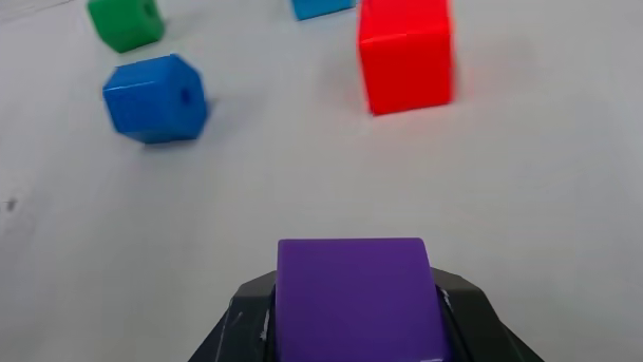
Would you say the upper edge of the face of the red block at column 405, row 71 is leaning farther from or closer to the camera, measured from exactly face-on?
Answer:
Closer to the camera
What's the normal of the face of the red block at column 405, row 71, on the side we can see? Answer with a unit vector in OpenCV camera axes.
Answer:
(-0.08, 0.68, -0.73)
